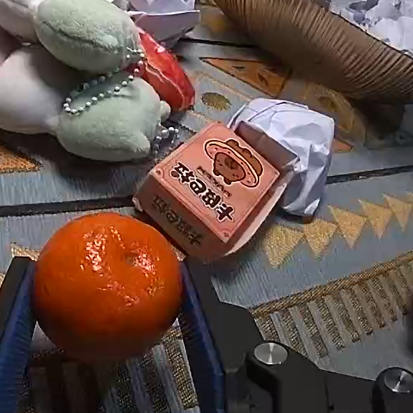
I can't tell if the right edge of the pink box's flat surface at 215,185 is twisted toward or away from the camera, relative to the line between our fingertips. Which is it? Away.
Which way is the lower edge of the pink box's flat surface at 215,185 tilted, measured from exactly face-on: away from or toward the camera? Toward.
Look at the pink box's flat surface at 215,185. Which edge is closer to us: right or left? Left.
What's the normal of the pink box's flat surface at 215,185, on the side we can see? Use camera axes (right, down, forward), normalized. [0.46, -0.53, -0.71]
